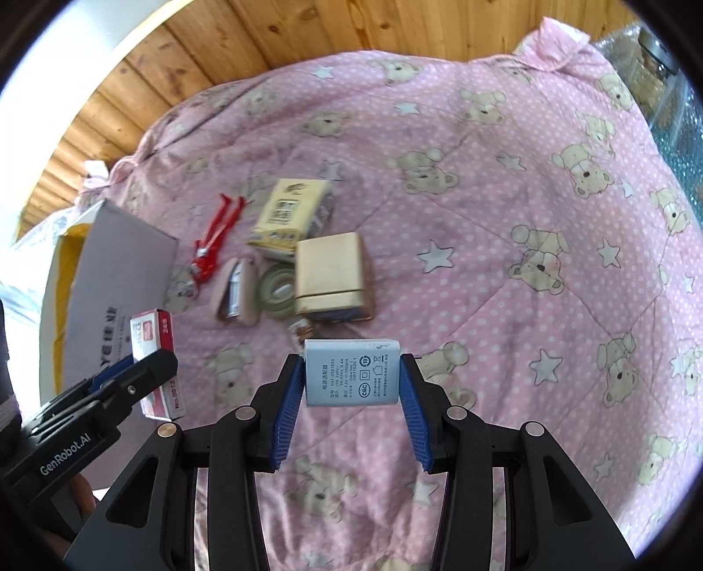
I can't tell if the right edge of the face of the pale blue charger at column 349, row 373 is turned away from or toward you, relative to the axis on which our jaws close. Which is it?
away
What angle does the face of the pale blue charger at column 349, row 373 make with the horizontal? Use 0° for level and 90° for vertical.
24 deg
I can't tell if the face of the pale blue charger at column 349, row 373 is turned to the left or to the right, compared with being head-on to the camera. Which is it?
right
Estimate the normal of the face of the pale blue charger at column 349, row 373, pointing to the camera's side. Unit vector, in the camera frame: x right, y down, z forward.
x=0.16, y=-0.16, z=-0.97
